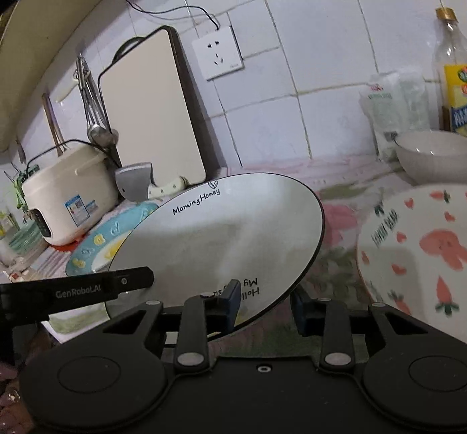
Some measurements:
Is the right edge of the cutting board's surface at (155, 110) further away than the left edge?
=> no
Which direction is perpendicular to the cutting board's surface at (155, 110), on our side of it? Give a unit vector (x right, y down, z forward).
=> (-0.45, 0.43, -0.78)
